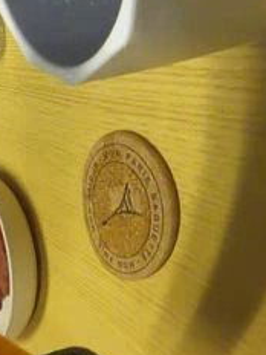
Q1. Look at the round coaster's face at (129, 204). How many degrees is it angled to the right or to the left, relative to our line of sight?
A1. Left by 53°

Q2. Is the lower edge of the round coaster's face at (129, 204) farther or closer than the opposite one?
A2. Farther

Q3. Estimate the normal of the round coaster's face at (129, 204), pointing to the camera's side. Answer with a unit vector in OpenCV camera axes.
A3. (-0.78, 0.19, -0.60)

